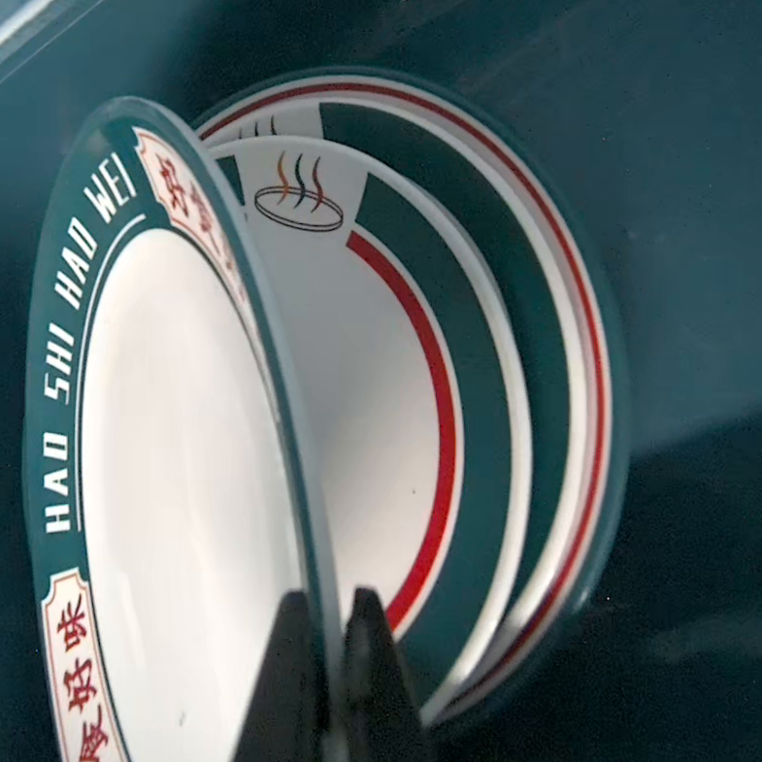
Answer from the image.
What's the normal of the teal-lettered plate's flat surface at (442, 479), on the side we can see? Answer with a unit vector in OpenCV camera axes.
x=-0.47, y=-0.05, z=-0.88
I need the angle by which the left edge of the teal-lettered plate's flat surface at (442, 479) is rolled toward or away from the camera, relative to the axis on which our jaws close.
away from the camera by 33 deg
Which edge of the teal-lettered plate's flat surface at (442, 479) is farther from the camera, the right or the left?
the left edge
